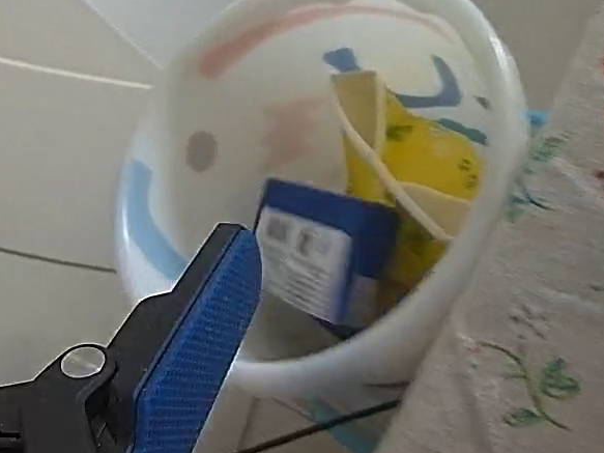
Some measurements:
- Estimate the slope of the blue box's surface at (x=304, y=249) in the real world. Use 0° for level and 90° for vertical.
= 23°
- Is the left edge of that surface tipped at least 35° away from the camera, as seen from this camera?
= yes
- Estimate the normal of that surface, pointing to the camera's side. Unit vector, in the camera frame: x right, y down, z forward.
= [-0.78, -0.05, -0.63]
